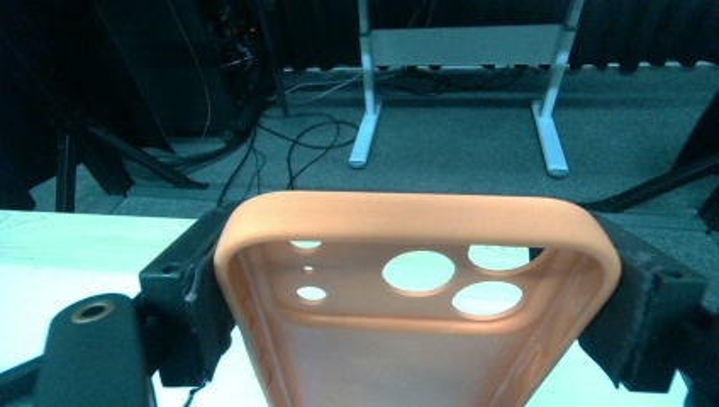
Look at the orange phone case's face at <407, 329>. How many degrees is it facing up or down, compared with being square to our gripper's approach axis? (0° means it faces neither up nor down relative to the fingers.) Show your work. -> Normal (right, down, forward): [-0.06, 0.56, -0.83]
Fingers: [-0.01, -0.31, 0.95]
Result: Down by 16 degrees
